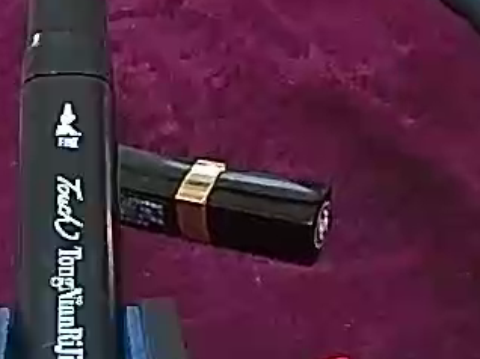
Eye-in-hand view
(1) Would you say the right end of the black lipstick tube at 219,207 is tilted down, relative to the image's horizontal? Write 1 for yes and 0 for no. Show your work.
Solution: Ends: right 328,231; left 109,181
Result: 1
